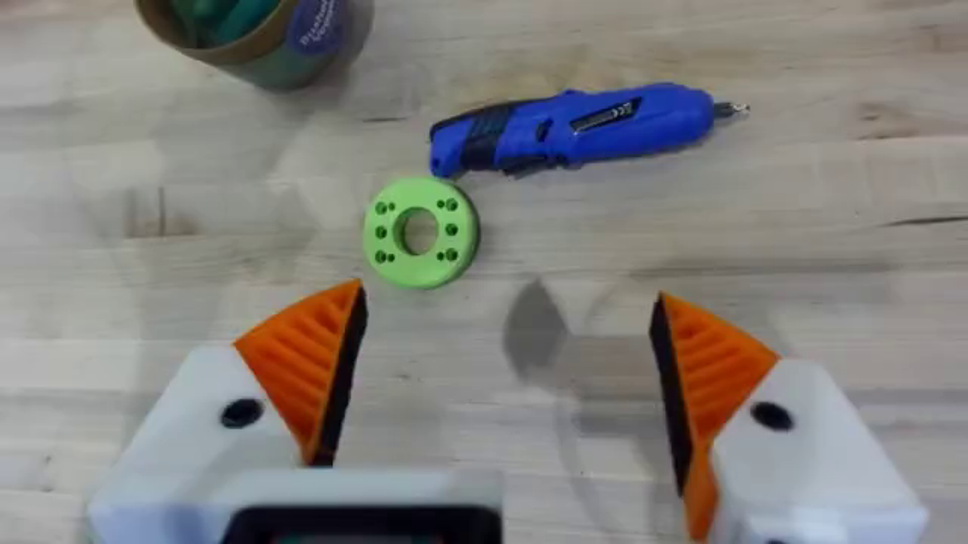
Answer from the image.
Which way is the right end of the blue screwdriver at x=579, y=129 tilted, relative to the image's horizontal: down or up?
Up
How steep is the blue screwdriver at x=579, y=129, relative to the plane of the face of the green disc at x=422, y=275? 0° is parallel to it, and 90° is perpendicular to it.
2°
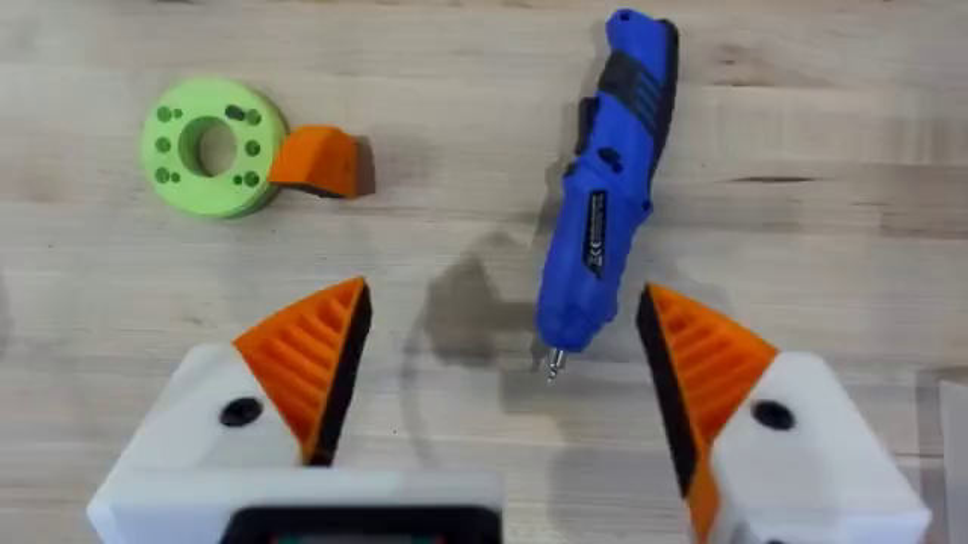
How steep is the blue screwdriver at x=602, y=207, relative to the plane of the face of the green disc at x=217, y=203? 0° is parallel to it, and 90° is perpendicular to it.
3°
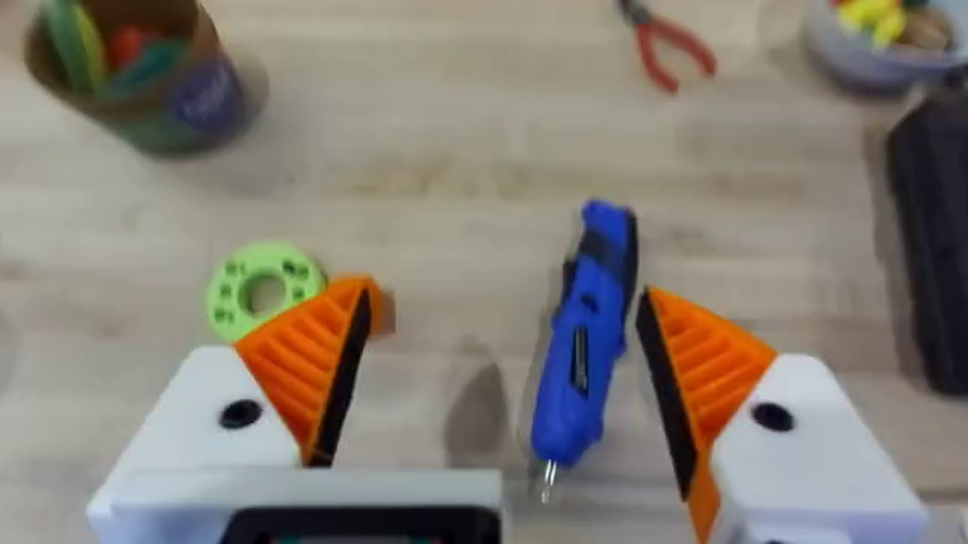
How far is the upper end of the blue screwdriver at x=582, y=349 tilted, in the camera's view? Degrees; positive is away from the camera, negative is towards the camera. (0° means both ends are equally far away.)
17
